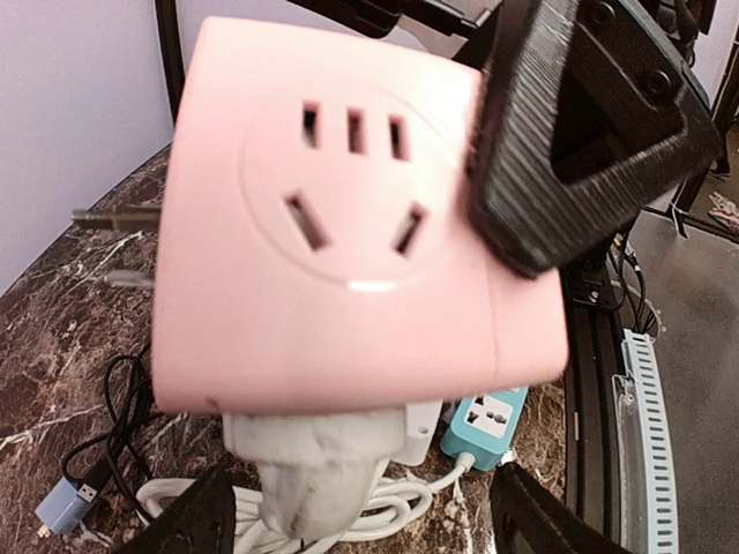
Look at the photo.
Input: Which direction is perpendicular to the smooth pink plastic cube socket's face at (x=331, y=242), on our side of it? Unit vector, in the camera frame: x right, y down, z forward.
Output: x=0.27, y=-0.17, z=-0.95
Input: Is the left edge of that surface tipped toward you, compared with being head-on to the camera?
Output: yep
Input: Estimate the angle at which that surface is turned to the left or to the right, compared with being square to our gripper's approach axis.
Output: to the right by 18°
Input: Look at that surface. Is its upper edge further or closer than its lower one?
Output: further
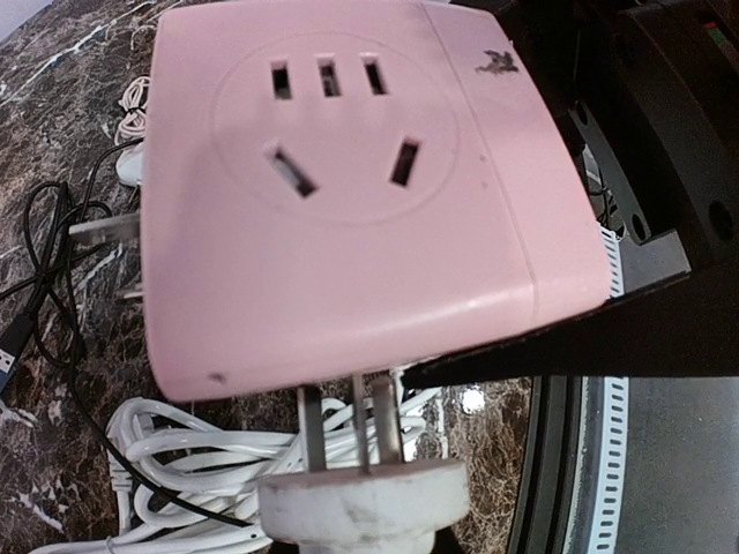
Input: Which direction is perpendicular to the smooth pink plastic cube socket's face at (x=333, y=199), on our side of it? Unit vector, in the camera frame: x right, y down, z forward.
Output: x=0.19, y=-0.27, z=-0.94
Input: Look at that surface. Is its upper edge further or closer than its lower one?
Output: further
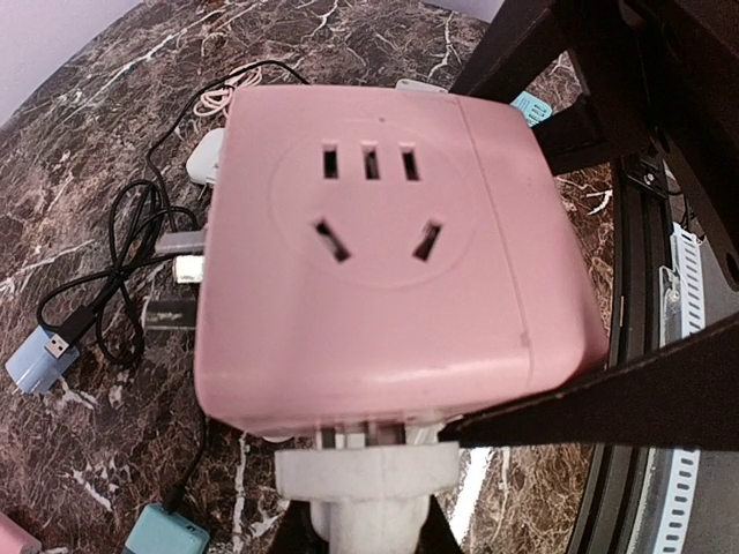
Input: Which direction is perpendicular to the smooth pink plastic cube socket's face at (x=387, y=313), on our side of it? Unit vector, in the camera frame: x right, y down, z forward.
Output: x=0.13, y=-0.43, z=-0.89
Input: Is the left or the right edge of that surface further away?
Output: the right edge
